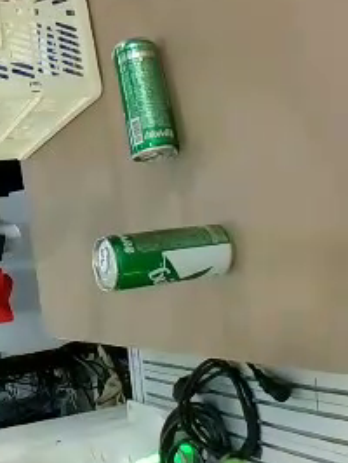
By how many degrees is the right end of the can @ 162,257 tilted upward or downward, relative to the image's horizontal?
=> upward by 7°
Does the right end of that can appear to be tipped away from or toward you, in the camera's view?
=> away from me
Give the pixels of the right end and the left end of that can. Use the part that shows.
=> 232,248 and 93,266
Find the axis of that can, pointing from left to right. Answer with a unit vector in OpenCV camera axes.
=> [0.88, -0.10, 0.47]
